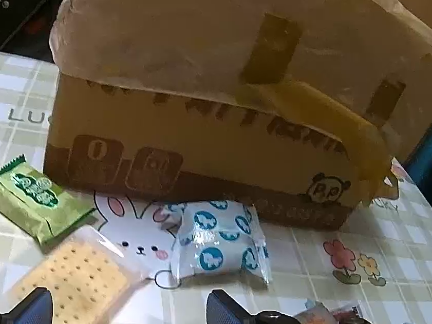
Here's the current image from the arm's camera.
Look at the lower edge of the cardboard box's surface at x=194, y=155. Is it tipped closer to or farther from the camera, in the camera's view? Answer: farther from the camera
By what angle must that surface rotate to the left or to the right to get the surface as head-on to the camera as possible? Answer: turn it 12 degrees to the left
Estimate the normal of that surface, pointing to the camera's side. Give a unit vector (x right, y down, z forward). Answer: [0.21, 0.63, -0.75]
